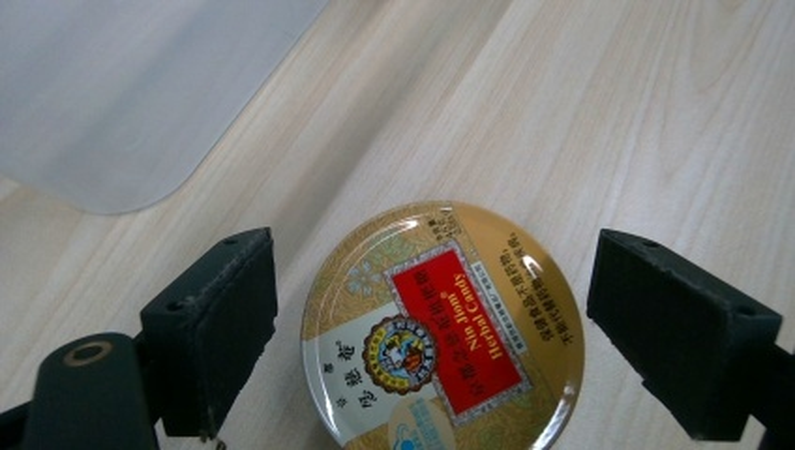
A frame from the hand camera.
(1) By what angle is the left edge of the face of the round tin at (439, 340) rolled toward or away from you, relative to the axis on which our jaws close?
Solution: Toward by 1°.
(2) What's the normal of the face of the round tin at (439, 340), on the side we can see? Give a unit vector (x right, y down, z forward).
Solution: x=0.02, y=-0.30, z=-0.95
